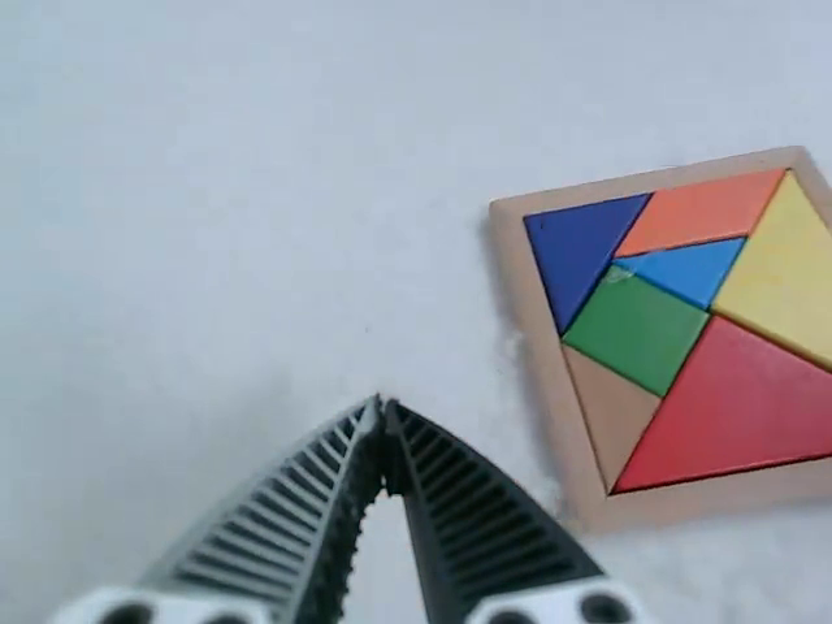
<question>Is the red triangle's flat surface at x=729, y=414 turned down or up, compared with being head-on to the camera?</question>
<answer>Up</answer>
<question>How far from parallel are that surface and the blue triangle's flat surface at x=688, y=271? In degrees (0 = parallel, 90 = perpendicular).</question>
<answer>4°</answer>
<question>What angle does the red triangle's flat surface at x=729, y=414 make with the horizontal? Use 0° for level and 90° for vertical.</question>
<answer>2°</answer>
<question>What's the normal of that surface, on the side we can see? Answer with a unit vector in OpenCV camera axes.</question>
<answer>x=-0.14, y=-0.43, z=-0.89</answer>
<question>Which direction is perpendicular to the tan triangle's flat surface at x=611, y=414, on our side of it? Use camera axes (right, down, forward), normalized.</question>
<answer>x=-0.14, y=-0.43, z=-0.89</answer>
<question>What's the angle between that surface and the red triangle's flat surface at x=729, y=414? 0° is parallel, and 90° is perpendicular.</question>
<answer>0°</answer>
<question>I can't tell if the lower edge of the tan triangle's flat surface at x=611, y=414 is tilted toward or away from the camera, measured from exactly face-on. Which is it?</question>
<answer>Toward</answer>
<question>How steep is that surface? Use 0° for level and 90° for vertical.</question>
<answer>2°</answer>
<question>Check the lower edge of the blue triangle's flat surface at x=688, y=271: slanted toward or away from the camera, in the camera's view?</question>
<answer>Toward</answer>
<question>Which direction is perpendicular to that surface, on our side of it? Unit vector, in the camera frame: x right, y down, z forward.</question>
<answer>x=-0.12, y=-0.49, z=-0.86</answer>
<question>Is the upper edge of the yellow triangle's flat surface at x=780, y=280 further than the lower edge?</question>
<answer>Yes</answer>
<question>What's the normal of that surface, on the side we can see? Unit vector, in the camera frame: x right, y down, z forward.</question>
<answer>x=-0.10, y=-0.45, z=-0.89</answer>
